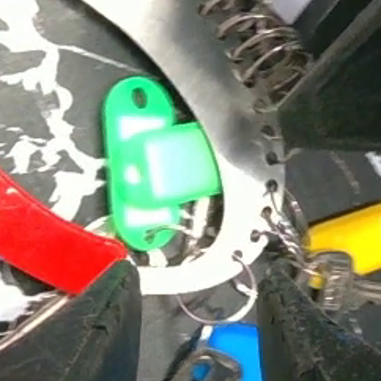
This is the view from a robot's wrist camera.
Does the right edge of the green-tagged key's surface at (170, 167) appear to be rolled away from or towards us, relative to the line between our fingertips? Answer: Away.
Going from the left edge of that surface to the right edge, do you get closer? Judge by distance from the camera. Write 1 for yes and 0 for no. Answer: 0
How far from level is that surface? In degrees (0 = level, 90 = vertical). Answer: 3 degrees.
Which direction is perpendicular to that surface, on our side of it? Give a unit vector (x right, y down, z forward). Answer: (0.38, 0.02, -0.93)
